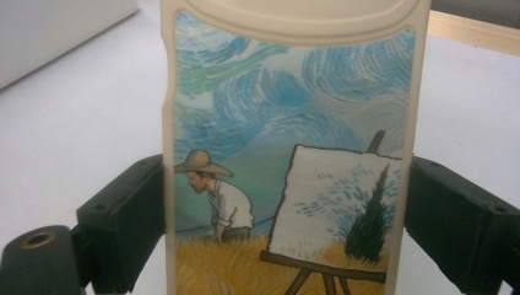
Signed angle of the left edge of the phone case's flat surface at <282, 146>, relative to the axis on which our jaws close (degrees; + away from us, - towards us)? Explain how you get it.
Normal (right, down, forward): [-0.04, 0.16, -0.99]
Line between the fingertips: [1.00, 0.01, 0.01]
Result: 3
